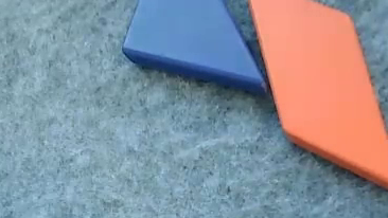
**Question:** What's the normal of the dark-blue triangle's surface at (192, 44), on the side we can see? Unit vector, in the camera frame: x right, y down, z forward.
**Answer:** (-0.32, -0.32, -0.89)

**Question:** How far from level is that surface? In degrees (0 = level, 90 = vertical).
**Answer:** 2 deg

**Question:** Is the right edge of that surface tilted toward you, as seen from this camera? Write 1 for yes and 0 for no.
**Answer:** 1

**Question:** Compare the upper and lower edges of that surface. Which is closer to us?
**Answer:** Lower

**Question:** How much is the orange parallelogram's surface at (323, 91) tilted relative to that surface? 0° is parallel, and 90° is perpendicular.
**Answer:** 2 deg

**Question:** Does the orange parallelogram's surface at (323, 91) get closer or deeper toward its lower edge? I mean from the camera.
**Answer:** Closer

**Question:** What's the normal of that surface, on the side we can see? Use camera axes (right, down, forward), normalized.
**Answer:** (-0.30, -0.35, -0.89)

